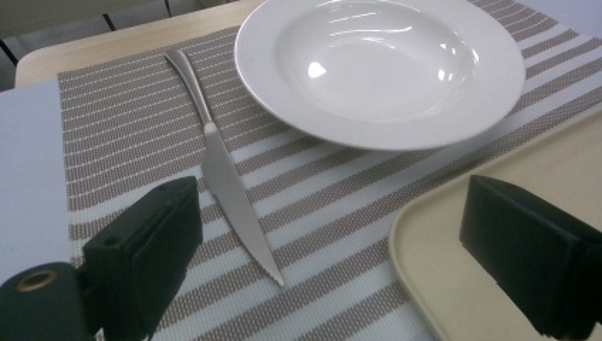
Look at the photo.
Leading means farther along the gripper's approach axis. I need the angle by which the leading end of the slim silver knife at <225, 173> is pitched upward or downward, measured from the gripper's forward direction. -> 38° up
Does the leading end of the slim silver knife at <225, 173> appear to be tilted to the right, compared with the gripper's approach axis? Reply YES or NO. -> NO
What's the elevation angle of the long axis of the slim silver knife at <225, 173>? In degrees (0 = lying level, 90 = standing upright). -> 0°
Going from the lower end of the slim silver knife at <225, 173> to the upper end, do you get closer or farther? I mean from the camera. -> Farther
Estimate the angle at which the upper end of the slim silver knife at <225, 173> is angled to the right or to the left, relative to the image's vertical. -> 21° left
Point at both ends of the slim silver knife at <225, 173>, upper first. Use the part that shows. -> <178, 48> and <269, 291>
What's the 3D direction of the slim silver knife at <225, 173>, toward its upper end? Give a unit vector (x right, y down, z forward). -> (-0.41, -0.75, 0.52)
